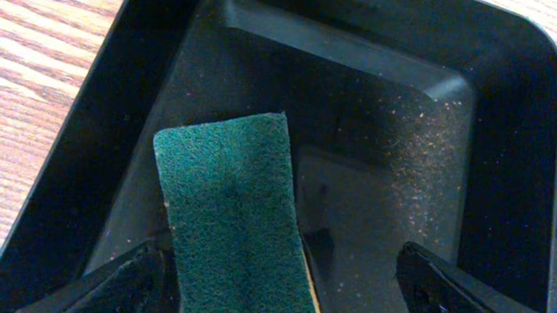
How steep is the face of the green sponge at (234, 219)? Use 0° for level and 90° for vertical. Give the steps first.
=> Normal (right, down, forward): [0.06, -0.17, -0.98]
Up: [0.12, -0.20, -0.97]
Result: 4 degrees
